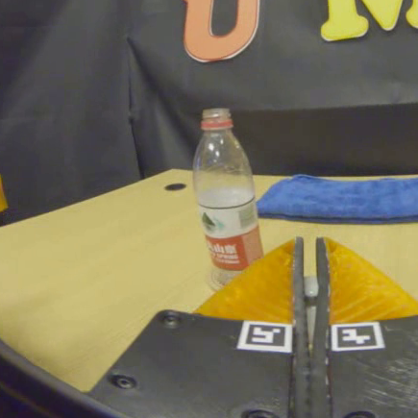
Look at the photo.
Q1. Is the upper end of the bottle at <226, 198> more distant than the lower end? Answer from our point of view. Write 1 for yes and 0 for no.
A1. 0

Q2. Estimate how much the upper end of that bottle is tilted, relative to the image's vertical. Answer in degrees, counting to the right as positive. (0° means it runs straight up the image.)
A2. -9

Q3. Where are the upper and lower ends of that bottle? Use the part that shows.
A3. <215, 108> and <245, 286>

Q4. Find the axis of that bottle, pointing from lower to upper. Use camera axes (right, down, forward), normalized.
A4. [-0.13, -0.94, -0.30]

